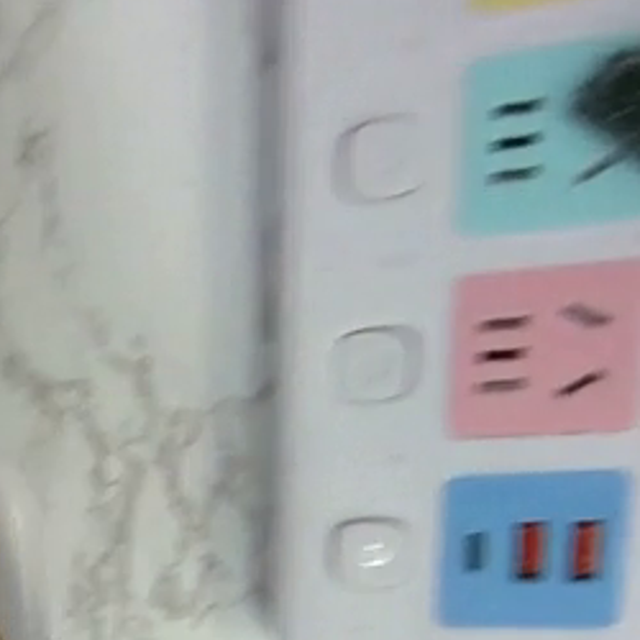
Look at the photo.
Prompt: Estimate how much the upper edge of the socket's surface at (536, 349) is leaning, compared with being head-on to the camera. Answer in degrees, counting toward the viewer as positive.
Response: 0

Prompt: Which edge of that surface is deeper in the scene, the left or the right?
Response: right

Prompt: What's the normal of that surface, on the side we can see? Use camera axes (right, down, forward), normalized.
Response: [0.09, -0.03, -1.00]

